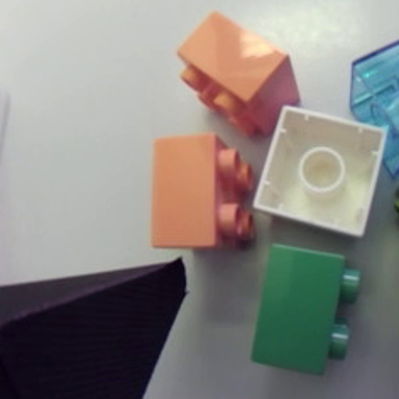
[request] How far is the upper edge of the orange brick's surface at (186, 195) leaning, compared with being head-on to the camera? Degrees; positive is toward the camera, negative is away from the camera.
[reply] -10
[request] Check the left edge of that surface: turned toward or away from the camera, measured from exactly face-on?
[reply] away from the camera
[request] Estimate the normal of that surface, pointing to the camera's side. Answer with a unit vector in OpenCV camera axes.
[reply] [-0.34, -0.15, -0.93]
